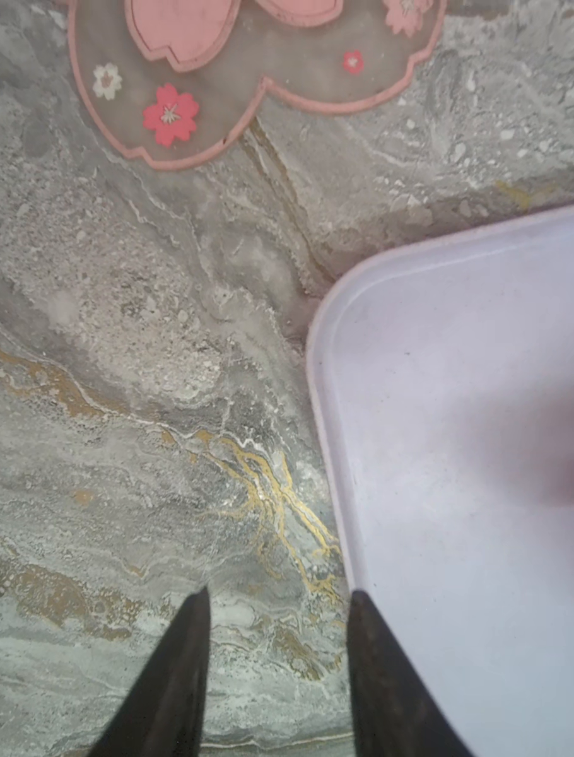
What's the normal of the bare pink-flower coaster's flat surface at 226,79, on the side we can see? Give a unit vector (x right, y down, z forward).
(-0.04, 0.28, -0.96)
